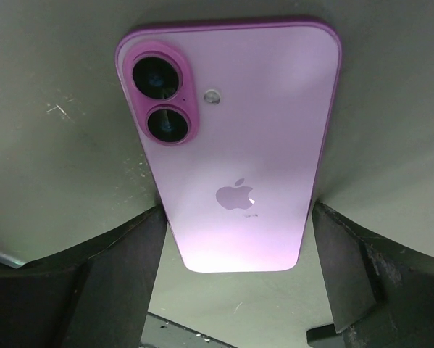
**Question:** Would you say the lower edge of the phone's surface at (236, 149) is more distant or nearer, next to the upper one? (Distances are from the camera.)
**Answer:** More distant.

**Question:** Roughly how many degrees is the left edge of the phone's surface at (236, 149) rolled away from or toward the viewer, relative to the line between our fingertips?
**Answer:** Toward by 1°.

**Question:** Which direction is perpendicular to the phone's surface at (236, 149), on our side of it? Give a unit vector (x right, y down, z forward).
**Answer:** (-0.04, 0.70, -0.72)

